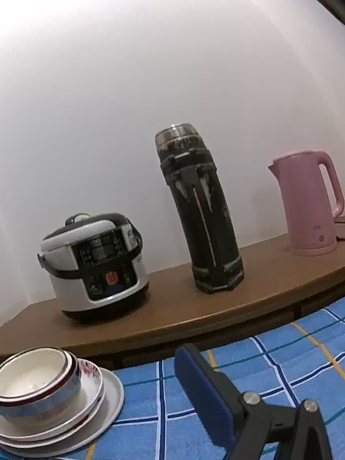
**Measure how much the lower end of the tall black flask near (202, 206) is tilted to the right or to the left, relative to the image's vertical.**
right by 16°

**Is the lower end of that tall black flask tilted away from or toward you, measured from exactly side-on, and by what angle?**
away by 1°

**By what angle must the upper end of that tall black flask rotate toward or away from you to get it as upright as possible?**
turn it toward me by 2°

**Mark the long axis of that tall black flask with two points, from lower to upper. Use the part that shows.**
(220, 291) and (171, 125)

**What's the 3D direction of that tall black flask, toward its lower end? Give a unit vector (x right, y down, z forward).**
[0.26, 0.96, 0.07]

